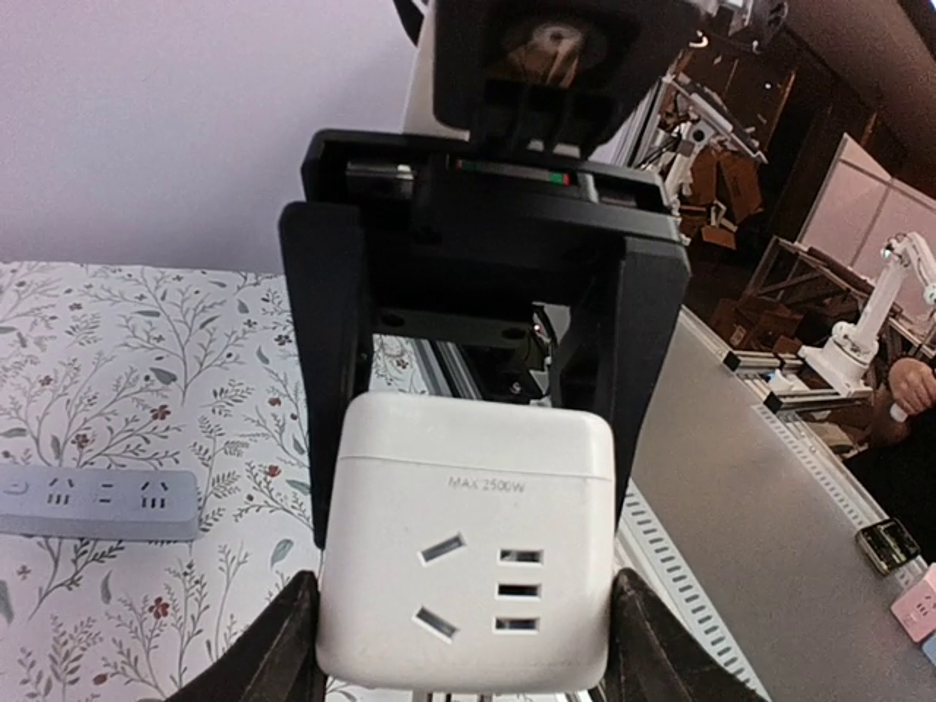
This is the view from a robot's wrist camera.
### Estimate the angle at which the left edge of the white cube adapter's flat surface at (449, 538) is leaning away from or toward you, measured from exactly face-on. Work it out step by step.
Normal (right, down, forward): x=0.11, y=-0.39, z=-0.92
Result: toward by 4 deg

